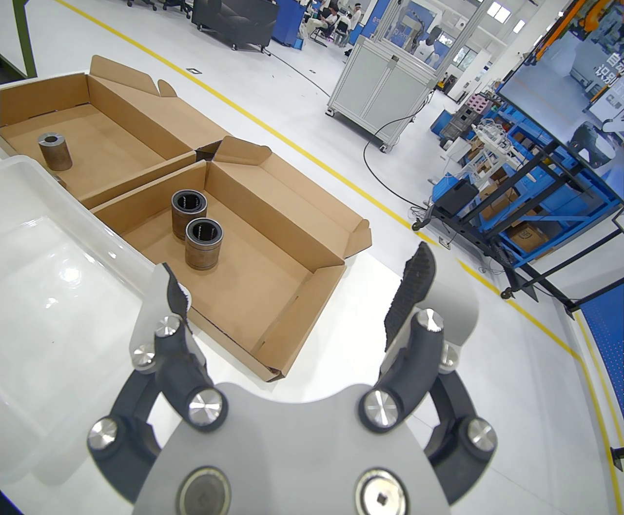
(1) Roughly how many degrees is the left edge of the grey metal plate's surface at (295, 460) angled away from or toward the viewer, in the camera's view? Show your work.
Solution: Normal (right, down, forward): x=0.05, y=-0.79, z=-0.62
Result: 0 degrees
